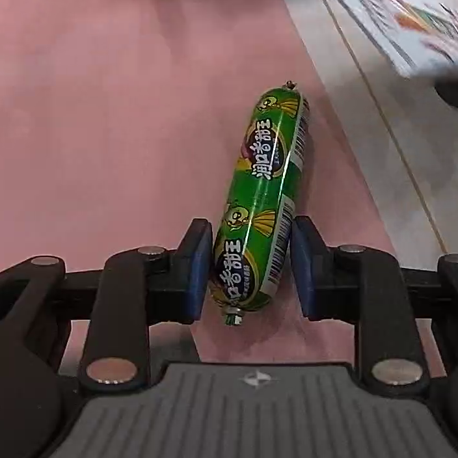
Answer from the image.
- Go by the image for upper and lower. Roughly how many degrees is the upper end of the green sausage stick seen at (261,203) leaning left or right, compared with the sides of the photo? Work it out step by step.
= Ends: upper (288,80); lower (232,325)
Result: 13 degrees right
